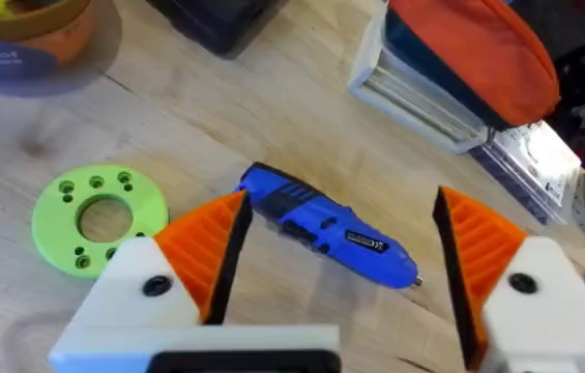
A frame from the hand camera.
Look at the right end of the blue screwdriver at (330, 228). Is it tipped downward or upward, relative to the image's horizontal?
Downward.
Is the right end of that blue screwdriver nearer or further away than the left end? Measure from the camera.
Further away.
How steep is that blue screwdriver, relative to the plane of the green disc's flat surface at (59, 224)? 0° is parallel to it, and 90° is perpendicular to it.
3°.
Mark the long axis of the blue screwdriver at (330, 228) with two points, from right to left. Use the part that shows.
(420, 284) and (244, 173)
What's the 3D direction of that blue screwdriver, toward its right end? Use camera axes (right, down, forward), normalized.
(0.83, 0.54, 0.12)
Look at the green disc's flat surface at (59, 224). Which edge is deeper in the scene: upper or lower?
The upper edge.
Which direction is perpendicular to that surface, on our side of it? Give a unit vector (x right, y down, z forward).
(0.37, -0.25, -0.89)
